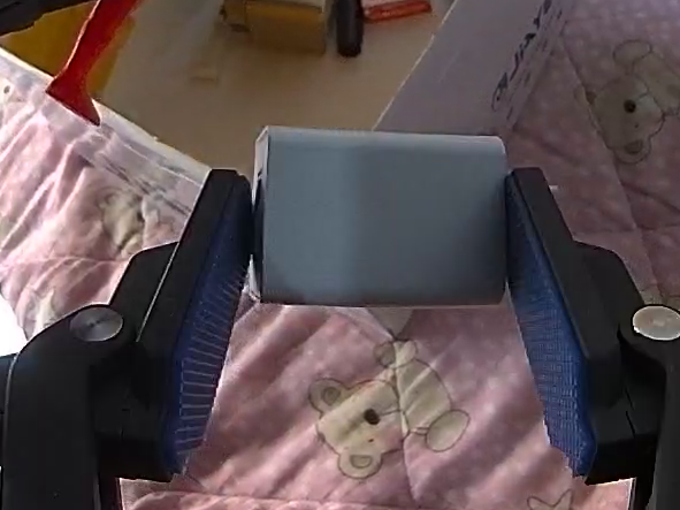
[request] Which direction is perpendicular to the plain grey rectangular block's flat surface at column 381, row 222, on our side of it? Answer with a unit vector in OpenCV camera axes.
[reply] (0.03, 0.05, -1.00)
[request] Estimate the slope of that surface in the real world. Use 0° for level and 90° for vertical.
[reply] 31 degrees
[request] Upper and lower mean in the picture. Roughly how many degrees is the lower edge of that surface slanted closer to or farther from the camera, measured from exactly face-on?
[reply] 0 degrees
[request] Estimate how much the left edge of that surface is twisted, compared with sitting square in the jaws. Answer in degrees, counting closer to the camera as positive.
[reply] 4
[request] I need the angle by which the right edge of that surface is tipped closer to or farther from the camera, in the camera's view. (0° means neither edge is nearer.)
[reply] 5 degrees farther from the camera
